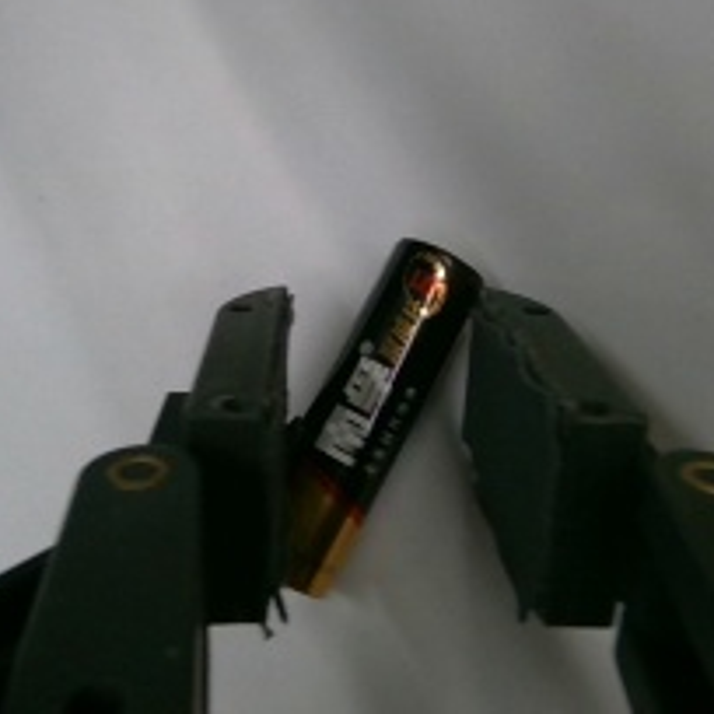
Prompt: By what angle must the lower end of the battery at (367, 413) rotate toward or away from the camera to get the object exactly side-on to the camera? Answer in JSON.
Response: {"turn": "away", "degrees": 1}

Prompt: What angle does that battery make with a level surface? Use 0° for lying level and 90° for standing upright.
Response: 2°

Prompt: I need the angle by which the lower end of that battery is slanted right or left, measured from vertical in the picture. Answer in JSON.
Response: {"direction": "left", "degrees": 24}

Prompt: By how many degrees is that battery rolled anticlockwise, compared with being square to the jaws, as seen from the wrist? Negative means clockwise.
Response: -27

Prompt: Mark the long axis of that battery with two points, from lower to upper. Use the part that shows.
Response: (289, 585) and (442, 248)

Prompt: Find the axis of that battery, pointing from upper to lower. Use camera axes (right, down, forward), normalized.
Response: (-0.42, 0.91, -0.07)

